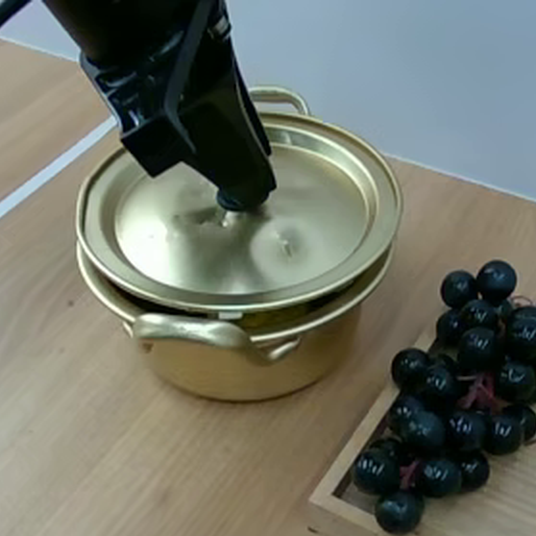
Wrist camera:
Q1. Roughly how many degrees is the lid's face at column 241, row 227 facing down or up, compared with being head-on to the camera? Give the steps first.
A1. Normal (right, down, forward): (-0.04, -0.77, -0.64)
Result: up by 53°

